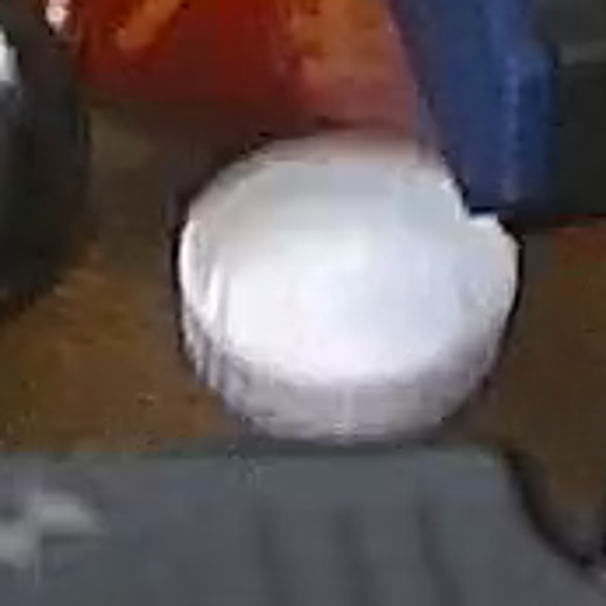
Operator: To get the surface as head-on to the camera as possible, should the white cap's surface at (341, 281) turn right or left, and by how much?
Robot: Turn it 1 degree left.
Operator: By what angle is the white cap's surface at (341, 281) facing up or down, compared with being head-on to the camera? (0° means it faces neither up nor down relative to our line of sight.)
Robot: 36 degrees up.
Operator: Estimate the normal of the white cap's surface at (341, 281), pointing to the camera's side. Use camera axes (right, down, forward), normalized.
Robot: x=0.01, y=-0.59, z=-0.81
